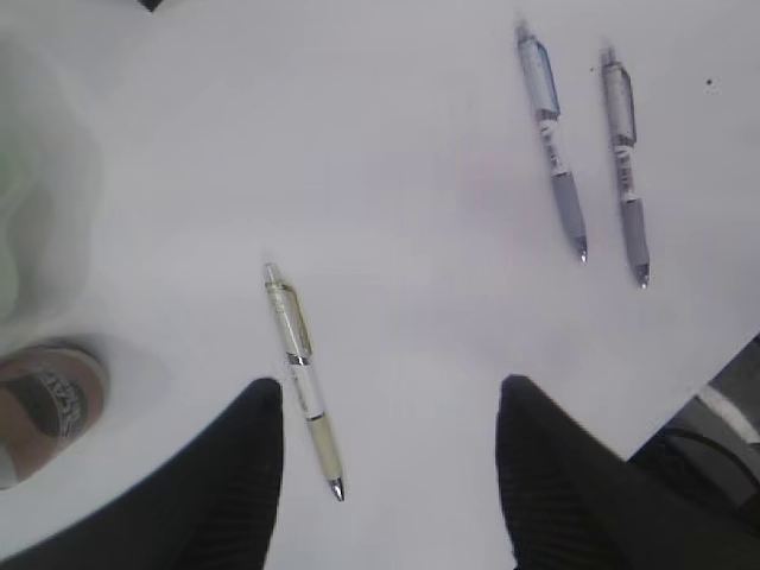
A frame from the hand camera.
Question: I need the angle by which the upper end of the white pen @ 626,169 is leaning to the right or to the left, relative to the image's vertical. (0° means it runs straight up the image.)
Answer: 7 degrees to the left

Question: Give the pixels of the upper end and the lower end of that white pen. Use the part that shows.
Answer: 612,46 and 640,288

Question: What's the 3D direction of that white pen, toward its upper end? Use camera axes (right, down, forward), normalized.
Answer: (-0.14, -0.99, -0.08)

